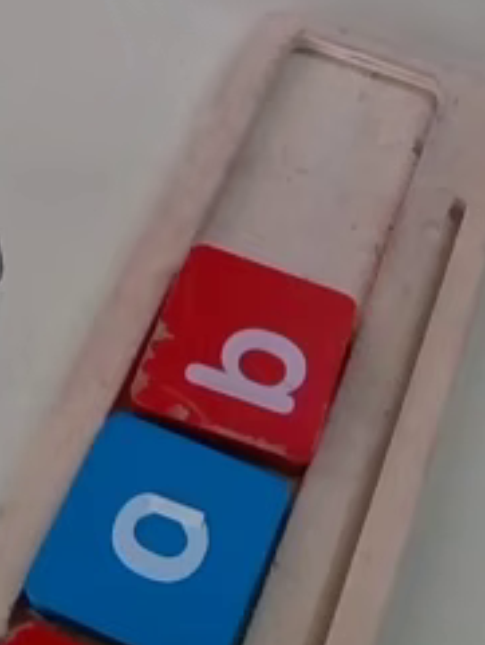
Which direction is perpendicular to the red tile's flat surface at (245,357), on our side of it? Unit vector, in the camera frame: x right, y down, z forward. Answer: (0.11, -0.44, -0.89)
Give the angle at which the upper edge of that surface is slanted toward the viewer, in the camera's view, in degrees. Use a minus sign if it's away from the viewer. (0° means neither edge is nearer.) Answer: -25
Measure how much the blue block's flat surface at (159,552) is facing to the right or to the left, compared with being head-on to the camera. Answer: 2° right.
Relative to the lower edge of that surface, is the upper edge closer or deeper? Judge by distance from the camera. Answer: Deeper.
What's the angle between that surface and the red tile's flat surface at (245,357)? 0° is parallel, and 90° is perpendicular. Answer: 2°.
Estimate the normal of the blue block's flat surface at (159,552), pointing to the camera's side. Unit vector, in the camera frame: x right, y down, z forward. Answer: (0.10, -0.47, -0.88)
